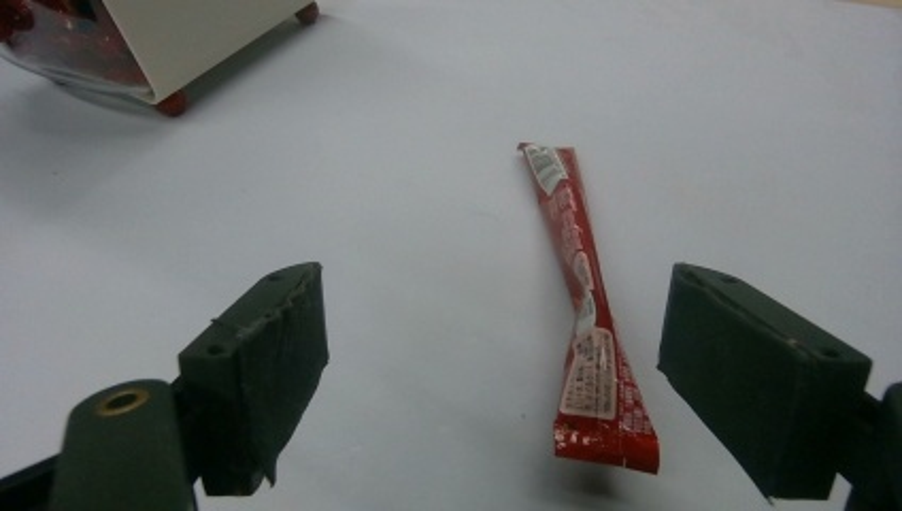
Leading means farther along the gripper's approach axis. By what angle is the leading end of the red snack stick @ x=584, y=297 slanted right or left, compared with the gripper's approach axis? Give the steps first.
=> Ends: upper x=552, y=136; lower x=617, y=473
Axis, lower to upper (right, down, forward): x=0.05, y=-0.71, z=0.71
Fingers: x=-0.01, y=-0.31, z=0.95
Result: right by 4 degrees
